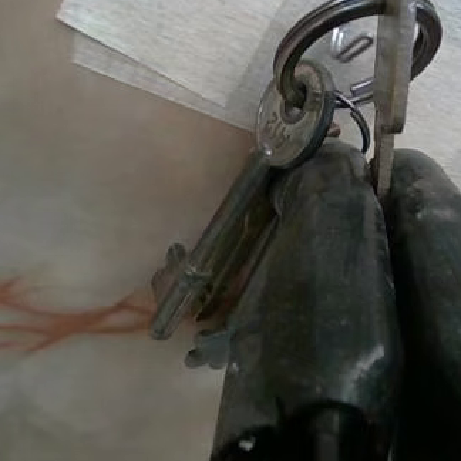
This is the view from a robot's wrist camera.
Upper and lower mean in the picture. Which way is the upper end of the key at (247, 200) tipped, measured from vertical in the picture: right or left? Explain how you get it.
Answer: Ends: upper (326, 69); lower (161, 342)
Result: right
